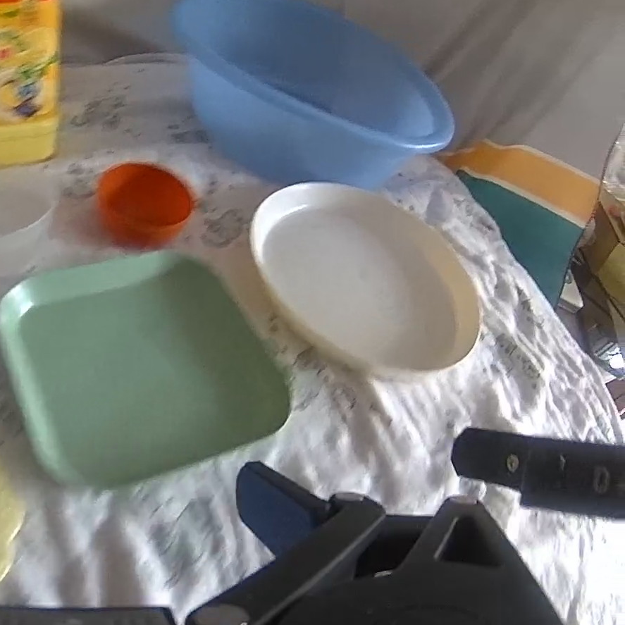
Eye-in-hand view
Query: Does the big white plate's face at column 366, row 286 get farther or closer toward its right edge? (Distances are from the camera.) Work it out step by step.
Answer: Normal (right, down, forward): x=0.34, y=-0.65, z=-0.67
Result: farther
